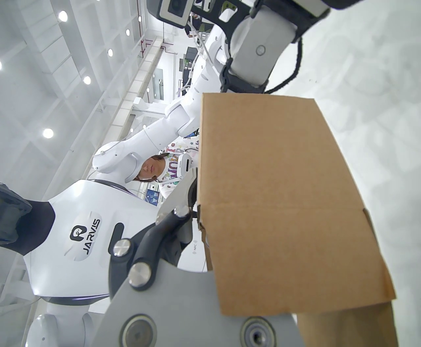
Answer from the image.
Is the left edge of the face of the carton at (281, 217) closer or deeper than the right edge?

closer

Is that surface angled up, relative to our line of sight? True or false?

true

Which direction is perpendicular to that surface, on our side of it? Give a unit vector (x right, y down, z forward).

x=0.07, y=-0.48, z=-0.88

